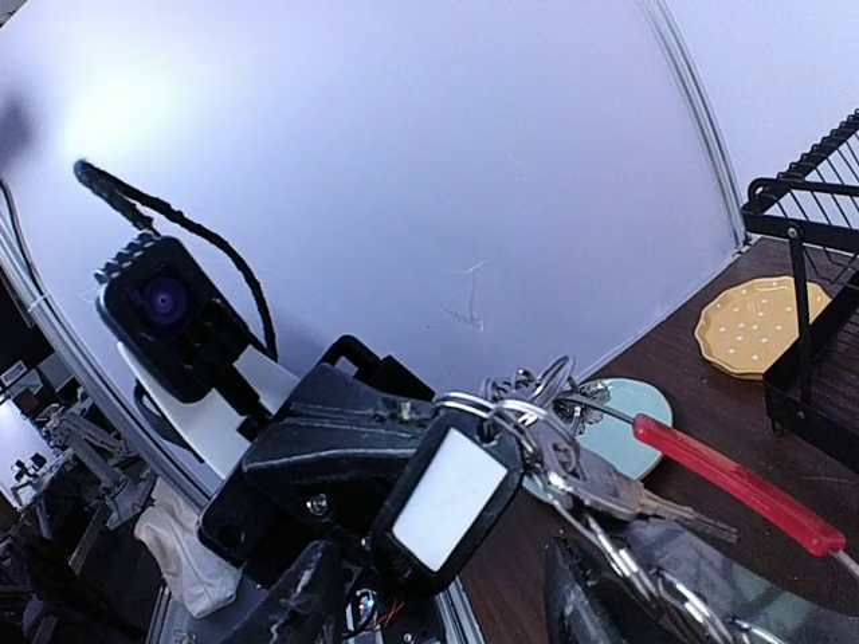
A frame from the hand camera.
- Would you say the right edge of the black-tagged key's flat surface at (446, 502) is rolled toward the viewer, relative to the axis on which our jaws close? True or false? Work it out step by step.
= Normal (right, down, forward): (-0.62, -0.25, -0.74)
Line between the fingertips: (1.00, -0.02, -0.02)
Result: True
